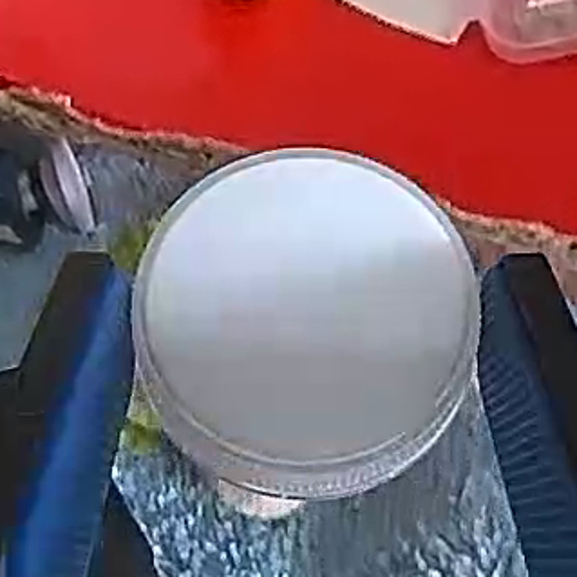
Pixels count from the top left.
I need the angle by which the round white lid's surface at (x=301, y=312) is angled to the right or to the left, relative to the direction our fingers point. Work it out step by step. Normal (right, down, forward): x=-0.05, y=-0.26, z=-0.96
Fingers: x=0.01, y=-0.49, z=0.87
Result: 3° to the left
